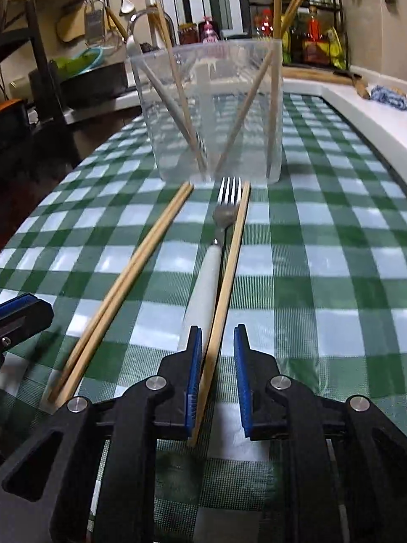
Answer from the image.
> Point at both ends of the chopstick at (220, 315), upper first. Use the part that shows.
(248, 182) and (191, 446)
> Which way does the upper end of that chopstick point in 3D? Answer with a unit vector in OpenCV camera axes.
[0.22, -0.77, 0.60]
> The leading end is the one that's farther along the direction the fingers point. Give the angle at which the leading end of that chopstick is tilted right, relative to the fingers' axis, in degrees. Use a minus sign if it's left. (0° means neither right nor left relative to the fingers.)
14
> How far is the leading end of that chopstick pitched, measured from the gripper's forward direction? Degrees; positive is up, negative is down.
37
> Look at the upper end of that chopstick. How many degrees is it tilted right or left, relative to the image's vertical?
12 degrees right
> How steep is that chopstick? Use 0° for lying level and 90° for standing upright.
1 degree
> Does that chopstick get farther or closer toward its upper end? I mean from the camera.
farther
